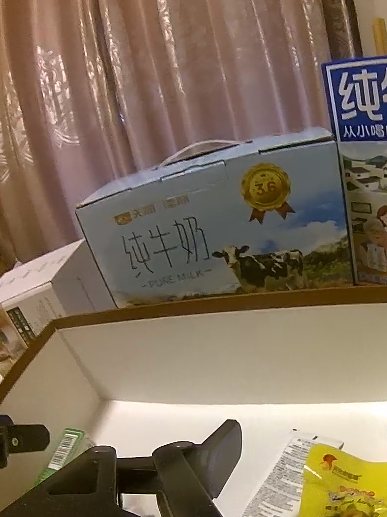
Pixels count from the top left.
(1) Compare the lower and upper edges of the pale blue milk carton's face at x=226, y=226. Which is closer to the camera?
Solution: The upper edge
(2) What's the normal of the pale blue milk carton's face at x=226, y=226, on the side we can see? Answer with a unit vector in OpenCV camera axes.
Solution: x=-0.17, y=0.43, z=-0.89
